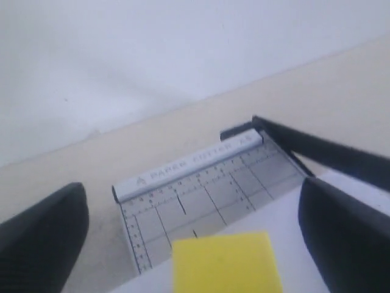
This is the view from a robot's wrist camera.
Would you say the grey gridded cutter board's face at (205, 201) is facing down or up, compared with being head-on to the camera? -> Up.
